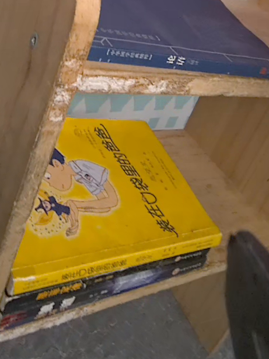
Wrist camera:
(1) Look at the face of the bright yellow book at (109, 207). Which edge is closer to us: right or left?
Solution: The left edge
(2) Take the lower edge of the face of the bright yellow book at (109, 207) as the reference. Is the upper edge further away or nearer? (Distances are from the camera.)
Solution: Further away
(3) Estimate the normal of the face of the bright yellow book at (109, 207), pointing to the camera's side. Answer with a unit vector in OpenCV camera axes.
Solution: [0.44, -0.64, -0.63]
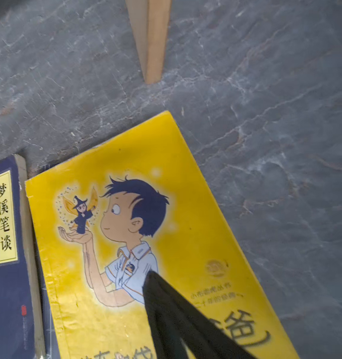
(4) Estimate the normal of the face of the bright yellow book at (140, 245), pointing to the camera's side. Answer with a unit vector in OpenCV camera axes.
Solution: [0.00, -0.16, -0.99]
